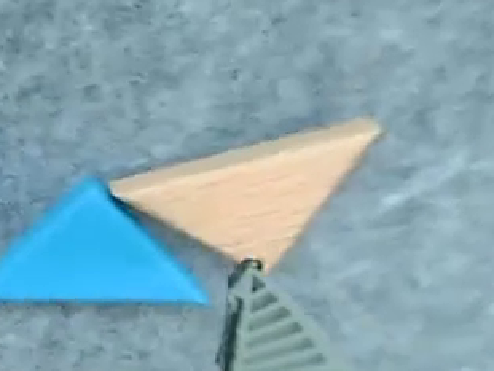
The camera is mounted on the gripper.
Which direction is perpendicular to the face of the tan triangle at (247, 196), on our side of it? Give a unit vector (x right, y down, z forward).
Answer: x=0.24, y=0.33, z=-0.91
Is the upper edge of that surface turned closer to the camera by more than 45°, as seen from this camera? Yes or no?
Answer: No.
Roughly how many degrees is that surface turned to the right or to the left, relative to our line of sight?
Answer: 15° right.
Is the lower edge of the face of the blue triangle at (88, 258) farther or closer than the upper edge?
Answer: Farther.
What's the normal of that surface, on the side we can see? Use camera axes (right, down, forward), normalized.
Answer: x=0.25, y=0.30, z=-0.92
